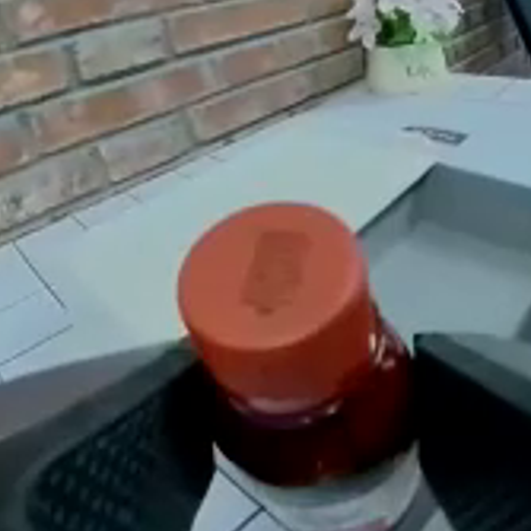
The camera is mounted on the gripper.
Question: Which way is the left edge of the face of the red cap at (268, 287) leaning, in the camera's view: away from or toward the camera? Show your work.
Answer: Normal (right, down, forward): (-0.24, -0.56, -0.79)
Result: away

